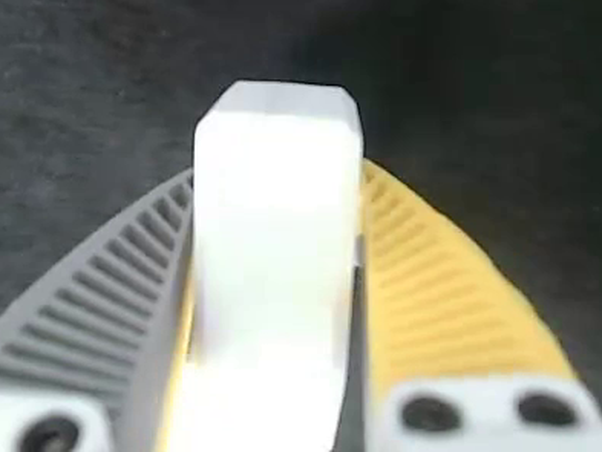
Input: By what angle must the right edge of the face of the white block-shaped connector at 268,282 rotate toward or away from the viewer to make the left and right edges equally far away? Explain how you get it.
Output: Normal (right, down, forward): x=-0.04, y=0.31, z=-0.95
Result: Turn it away from the viewer by 5°.
